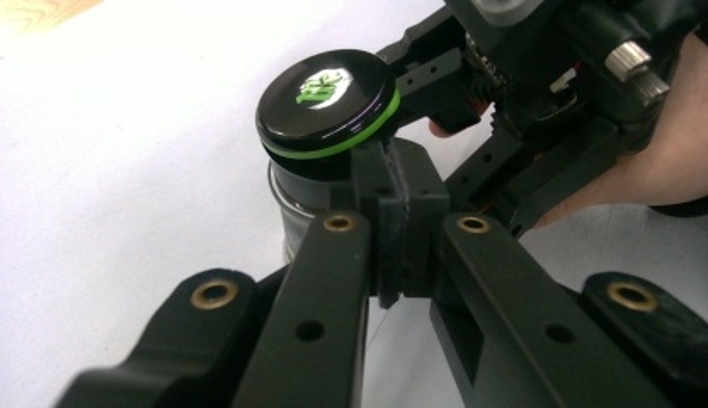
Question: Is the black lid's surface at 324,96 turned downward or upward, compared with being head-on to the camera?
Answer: upward

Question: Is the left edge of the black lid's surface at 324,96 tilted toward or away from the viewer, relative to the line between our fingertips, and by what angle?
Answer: away from the viewer by 7°

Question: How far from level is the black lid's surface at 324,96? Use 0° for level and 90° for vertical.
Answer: 13°

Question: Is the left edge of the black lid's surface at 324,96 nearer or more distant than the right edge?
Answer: more distant

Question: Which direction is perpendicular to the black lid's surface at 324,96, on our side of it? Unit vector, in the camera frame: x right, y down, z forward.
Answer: x=-0.13, y=-0.53, z=-0.84

